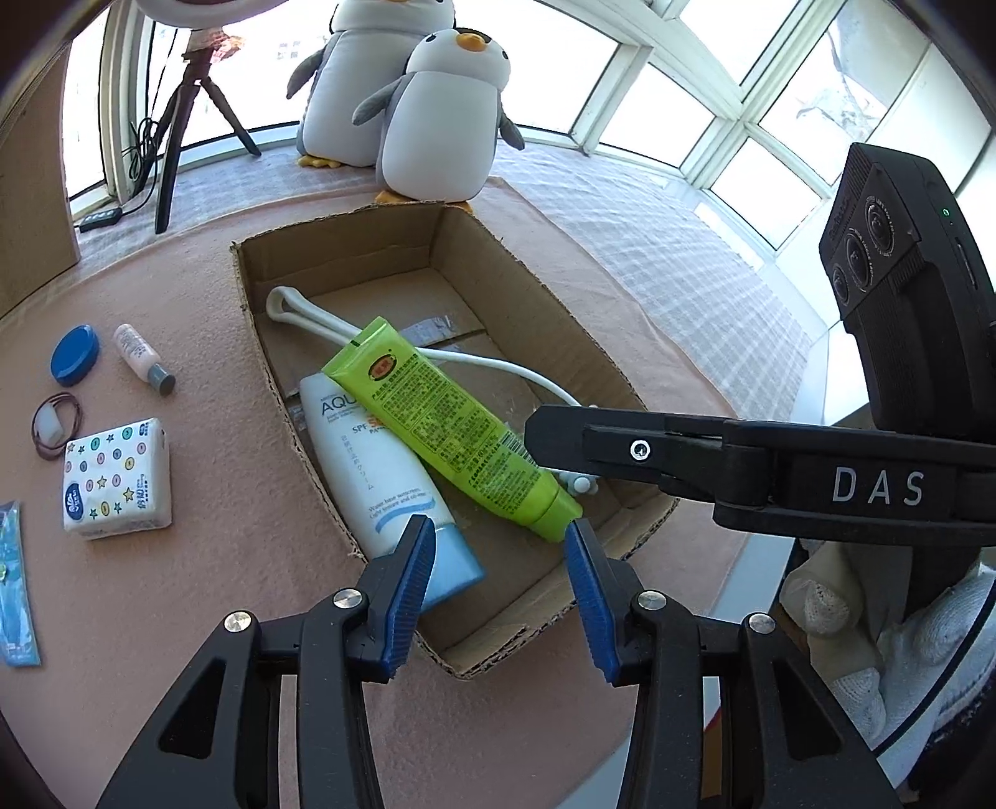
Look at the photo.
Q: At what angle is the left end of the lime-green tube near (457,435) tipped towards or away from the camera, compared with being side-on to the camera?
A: Away by 1 degree
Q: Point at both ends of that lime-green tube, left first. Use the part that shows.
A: (349,338) and (569,531)
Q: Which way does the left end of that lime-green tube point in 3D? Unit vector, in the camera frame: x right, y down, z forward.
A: (-0.75, -0.66, -0.01)
